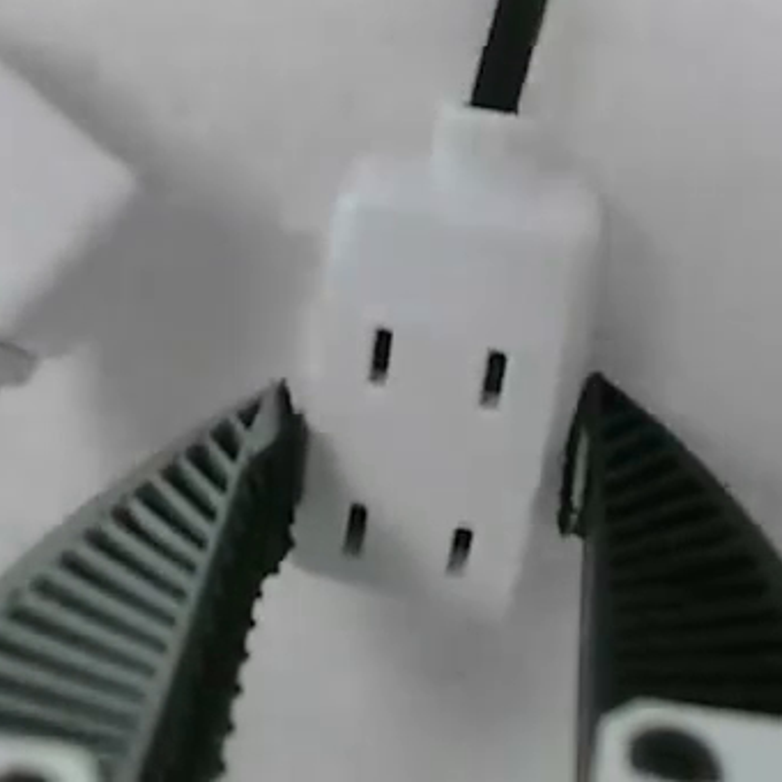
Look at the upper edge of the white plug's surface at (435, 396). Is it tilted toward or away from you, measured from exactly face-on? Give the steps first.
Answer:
Normal (right, down, forward): x=-0.16, y=0.40, z=-0.90
Result: toward
